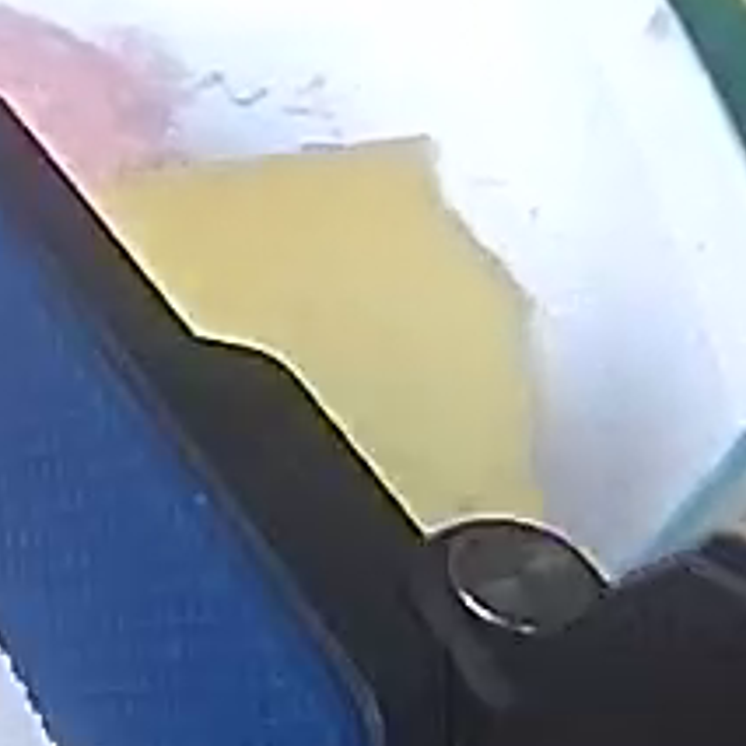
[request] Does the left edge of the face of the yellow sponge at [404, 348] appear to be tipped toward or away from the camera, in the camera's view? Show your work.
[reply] Normal (right, down, forward): x=0.65, y=-0.25, z=-0.72
Result: toward
